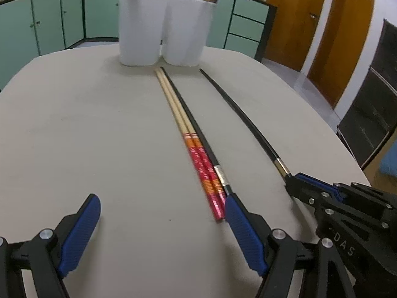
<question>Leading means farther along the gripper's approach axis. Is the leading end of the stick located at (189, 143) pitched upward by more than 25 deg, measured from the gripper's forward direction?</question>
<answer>yes</answer>
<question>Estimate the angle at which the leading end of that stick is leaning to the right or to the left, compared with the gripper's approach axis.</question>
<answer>15 deg left</answer>
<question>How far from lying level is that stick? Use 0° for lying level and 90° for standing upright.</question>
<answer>0 deg</answer>
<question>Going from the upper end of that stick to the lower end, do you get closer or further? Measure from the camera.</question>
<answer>closer</answer>
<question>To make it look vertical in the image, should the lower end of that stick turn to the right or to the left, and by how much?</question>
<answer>turn it 23 deg left</answer>
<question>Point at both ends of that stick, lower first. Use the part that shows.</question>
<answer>(220, 219) and (155, 68)</answer>
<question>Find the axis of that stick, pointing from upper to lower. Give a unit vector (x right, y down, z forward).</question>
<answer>x=0.33, y=0.74, z=-0.59</answer>
